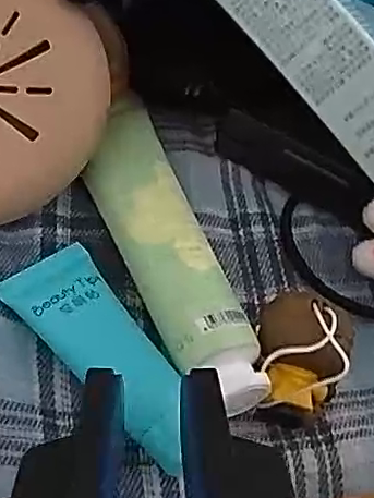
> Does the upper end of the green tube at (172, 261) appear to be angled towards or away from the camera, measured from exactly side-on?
away from the camera
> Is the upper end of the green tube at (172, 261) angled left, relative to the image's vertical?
yes
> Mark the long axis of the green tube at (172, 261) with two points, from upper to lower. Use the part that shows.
(98, 110) and (246, 411)
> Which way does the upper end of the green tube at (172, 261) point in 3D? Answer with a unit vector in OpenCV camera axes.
[-0.38, -0.75, 0.54]
